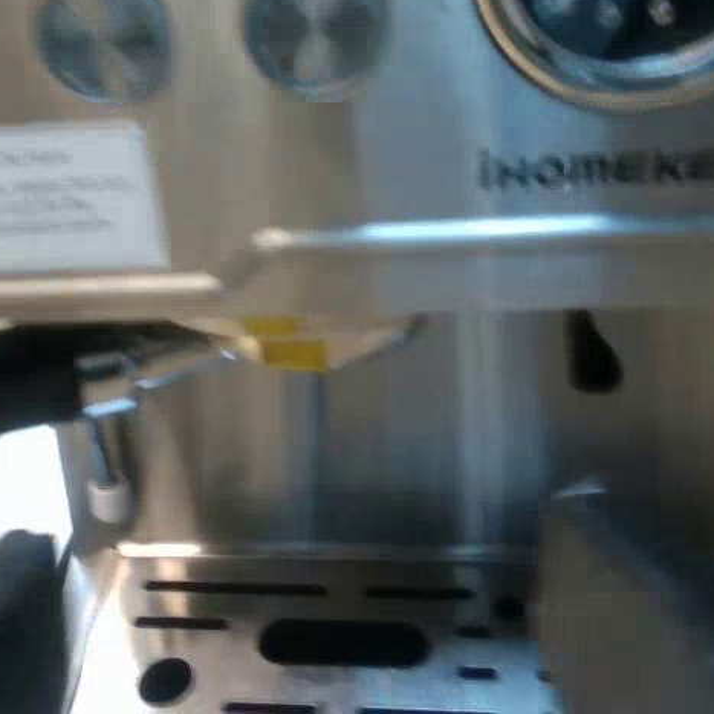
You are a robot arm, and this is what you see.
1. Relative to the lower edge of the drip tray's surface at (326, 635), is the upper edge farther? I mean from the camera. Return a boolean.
true
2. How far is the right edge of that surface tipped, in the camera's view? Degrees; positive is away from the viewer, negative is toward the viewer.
-4
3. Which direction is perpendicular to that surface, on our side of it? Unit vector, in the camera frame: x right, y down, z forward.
x=-0.04, y=-0.82, z=-0.58
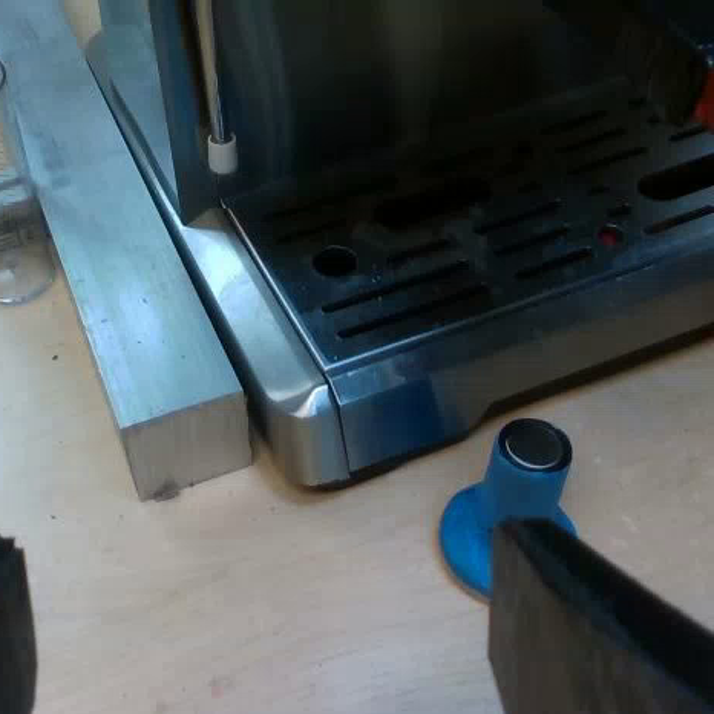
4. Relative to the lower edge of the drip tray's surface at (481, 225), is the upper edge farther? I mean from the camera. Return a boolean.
true
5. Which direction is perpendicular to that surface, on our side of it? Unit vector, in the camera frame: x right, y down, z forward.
x=0.02, y=-0.66, z=-0.75
